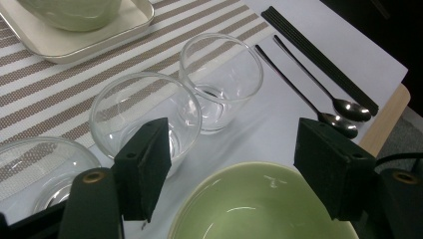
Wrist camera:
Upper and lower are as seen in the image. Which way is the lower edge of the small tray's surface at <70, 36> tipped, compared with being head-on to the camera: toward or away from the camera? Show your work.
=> Normal (right, down, forward): [0.23, -0.43, -0.87]
Result: toward
